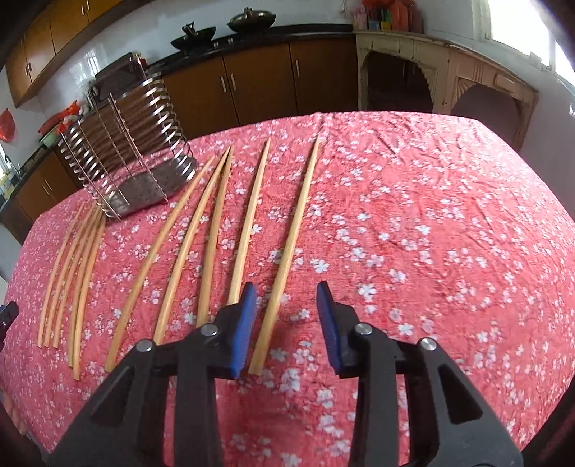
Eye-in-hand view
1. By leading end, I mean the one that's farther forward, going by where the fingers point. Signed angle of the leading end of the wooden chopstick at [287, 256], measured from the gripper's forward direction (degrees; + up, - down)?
38
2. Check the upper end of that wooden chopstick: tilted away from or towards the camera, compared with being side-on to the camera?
away from the camera
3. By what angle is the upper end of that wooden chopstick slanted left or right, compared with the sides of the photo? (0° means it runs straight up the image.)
15° right
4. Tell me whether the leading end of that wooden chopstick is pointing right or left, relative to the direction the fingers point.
right
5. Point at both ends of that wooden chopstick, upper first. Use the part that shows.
[319, 136] and [254, 374]
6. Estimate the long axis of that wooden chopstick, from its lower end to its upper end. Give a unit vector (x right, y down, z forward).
[0.23, -0.77, 0.60]
